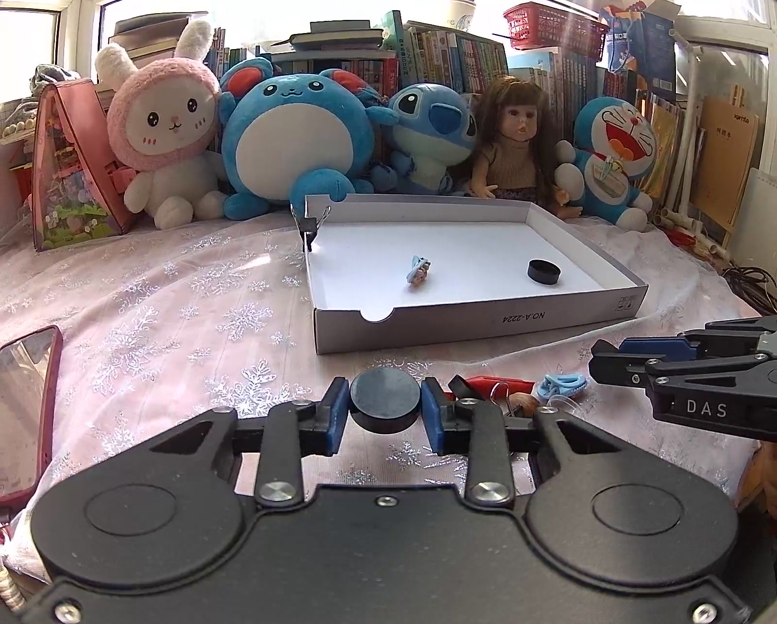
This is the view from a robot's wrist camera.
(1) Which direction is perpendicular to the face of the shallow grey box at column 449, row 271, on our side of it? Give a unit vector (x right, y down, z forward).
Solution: (0.08, -0.80, -0.59)
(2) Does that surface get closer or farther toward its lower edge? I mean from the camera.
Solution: Closer
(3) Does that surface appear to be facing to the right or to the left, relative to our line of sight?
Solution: Right
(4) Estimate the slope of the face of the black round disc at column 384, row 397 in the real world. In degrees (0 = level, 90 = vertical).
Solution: 4 degrees
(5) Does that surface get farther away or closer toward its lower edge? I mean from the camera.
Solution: Closer
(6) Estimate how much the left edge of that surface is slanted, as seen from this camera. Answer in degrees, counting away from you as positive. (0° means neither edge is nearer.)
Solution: -4
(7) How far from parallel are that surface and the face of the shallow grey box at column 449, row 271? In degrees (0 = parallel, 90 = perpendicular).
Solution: 3 degrees
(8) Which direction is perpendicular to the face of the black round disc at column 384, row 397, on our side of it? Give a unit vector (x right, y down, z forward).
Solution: (0.06, -0.77, -0.63)
